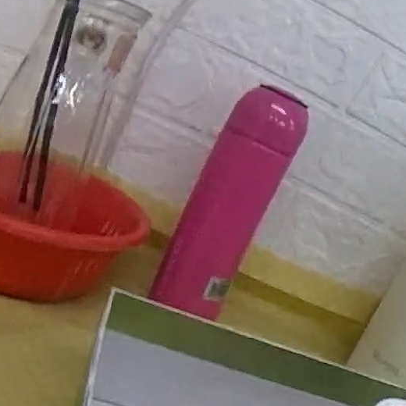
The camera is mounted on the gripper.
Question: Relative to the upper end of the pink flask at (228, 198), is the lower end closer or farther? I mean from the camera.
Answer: Farther

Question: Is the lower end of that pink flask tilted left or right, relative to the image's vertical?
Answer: Left

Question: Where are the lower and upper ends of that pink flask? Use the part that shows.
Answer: (185, 312) and (279, 89)

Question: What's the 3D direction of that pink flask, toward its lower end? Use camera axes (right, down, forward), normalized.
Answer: (-0.35, 0.92, 0.17)

